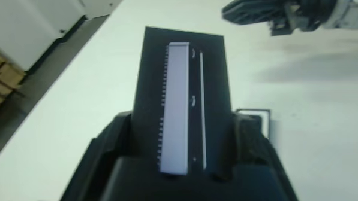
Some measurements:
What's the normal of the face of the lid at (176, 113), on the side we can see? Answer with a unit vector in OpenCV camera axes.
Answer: (0.02, -0.54, -0.84)
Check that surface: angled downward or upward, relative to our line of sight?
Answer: up
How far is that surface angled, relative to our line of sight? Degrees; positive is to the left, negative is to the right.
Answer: 0
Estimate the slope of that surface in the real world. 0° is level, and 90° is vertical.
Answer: 19°
